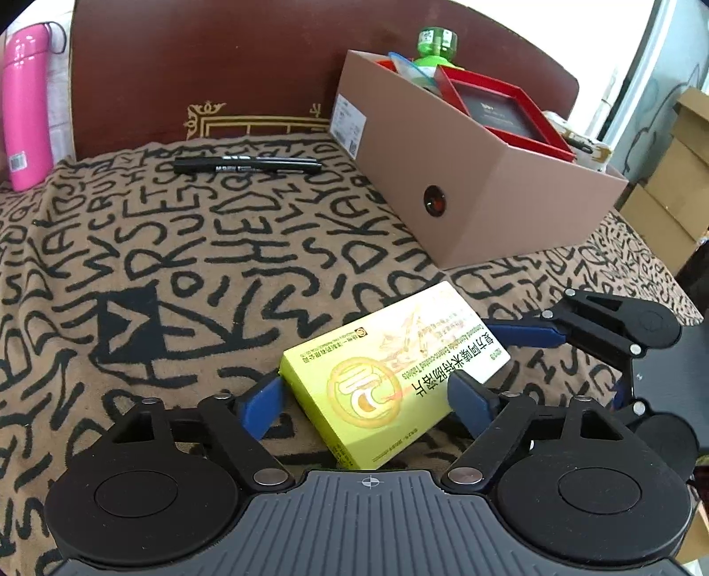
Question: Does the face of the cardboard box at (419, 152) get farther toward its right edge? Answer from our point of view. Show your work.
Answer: Normal (right, down, forward): (-0.88, 0.19, -0.43)
Result: no

